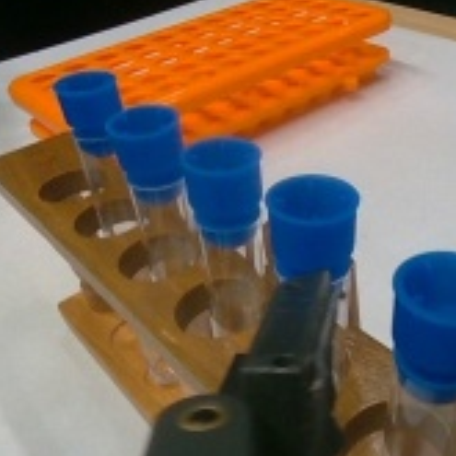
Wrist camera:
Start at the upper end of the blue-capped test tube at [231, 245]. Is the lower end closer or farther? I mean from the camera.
farther

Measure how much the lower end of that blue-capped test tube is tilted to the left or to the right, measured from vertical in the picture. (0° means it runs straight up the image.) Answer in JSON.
{"direction": "right", "degrees": 5}

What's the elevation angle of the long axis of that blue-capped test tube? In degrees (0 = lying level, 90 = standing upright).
82°

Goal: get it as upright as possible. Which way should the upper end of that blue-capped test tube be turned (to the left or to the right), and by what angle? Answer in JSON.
{"turn": "left", "degrees": 8}

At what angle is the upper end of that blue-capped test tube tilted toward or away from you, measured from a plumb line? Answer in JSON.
{"direction": "toward", "degrees": 1}

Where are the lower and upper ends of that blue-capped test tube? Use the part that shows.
[241, 350] and [222, 136]

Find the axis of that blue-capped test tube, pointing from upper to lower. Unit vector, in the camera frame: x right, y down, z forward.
x=0.07, y=0.83, z=0.55

